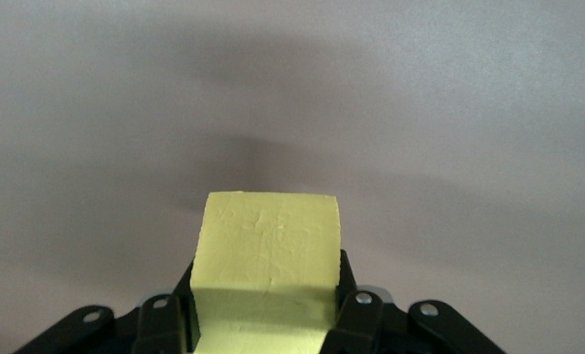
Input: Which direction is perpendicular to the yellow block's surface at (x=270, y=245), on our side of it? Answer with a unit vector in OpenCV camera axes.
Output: x=0.01, y=-0.65, z=-0.76
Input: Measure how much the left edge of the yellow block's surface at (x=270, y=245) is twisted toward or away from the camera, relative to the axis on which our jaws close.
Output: 1° toward the camera
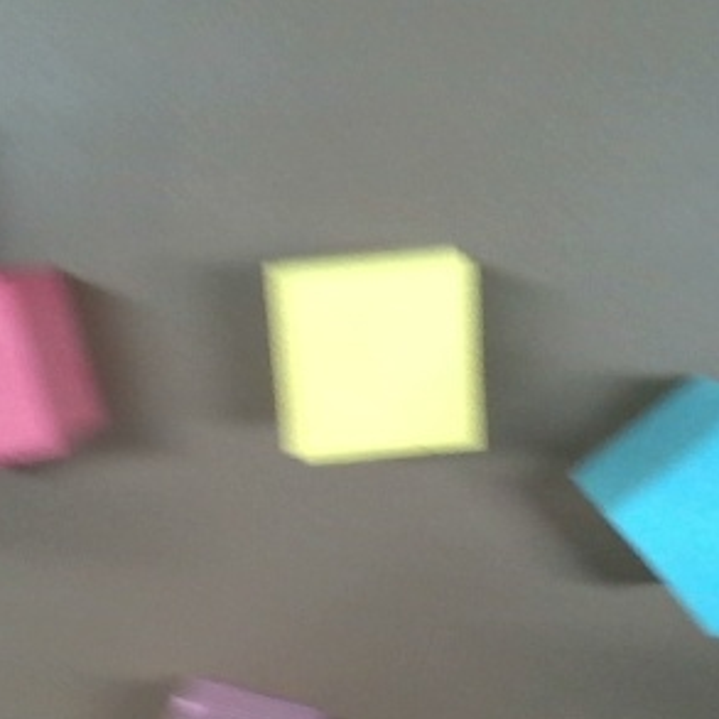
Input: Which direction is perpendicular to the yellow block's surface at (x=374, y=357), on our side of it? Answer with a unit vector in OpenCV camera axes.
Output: x=-0.01, y=0.13, z=-0.99
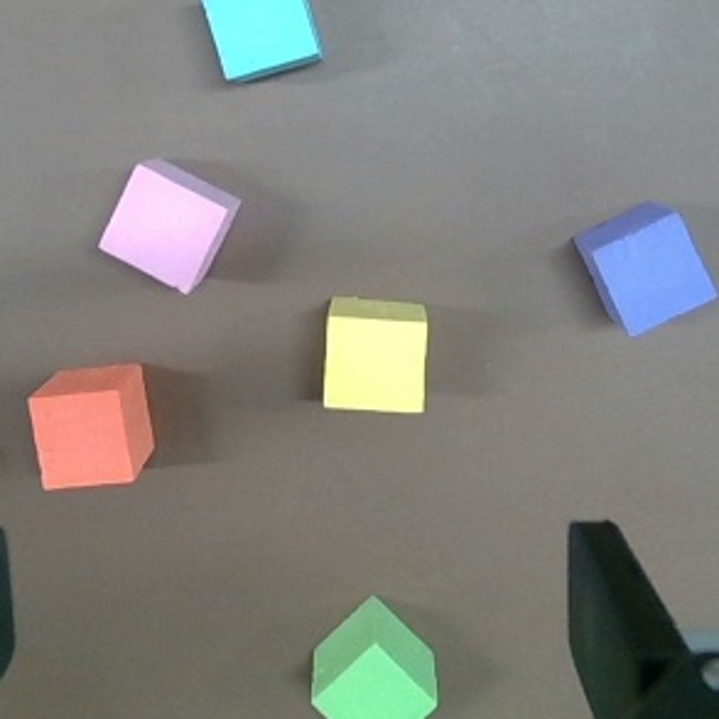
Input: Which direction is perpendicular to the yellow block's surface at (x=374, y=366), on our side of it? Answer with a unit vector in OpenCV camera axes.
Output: x=-0.05, y=0.26, z=-0.96
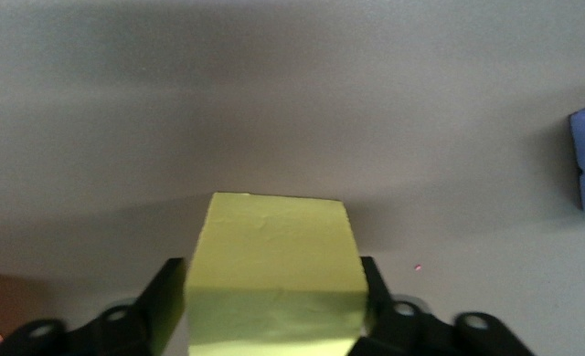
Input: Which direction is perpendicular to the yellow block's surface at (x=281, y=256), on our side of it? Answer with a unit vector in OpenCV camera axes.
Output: x=0.10, y=-0.86, z=-0.50
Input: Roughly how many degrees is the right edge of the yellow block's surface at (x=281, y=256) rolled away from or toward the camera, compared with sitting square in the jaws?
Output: 6° away from the camera
